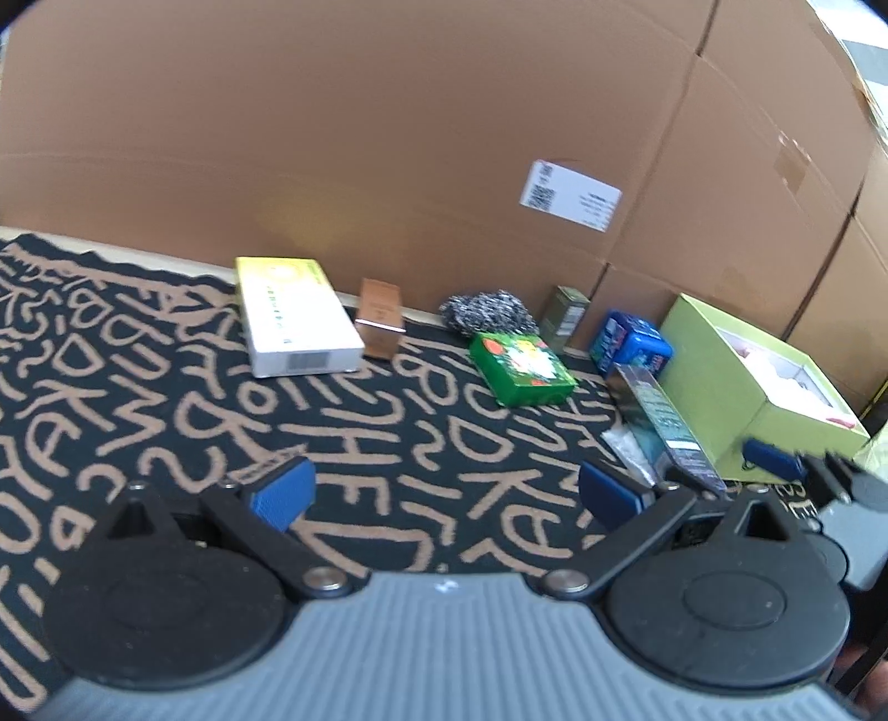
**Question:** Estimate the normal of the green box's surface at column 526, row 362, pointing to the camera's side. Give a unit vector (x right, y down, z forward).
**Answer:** x=0.31, y=-0.76, z=-0.57

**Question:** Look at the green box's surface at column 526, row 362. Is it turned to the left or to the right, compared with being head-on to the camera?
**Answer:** right

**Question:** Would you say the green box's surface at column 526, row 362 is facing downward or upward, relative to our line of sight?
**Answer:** up

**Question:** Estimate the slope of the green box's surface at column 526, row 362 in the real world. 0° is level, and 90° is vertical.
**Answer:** 2°

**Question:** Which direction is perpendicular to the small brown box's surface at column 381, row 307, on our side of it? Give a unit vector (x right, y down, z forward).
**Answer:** x=0.30, y=-0.83, z=-0.47

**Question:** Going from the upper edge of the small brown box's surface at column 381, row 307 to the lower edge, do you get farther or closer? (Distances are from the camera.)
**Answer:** closer

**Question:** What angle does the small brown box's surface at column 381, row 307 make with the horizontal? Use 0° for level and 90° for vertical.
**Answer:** 5°

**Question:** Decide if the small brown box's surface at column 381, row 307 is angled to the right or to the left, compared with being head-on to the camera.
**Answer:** right

